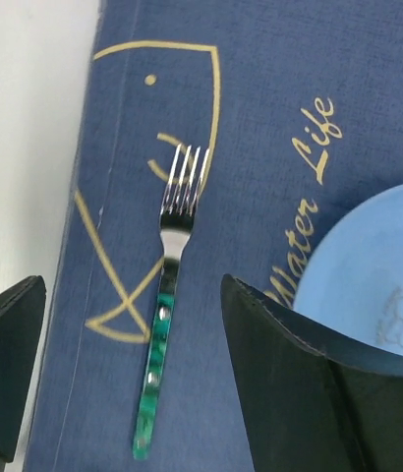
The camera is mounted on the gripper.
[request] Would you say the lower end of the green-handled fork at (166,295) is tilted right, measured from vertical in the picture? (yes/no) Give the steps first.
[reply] Ends: lower (140,459); upper (188,146)
Result: no
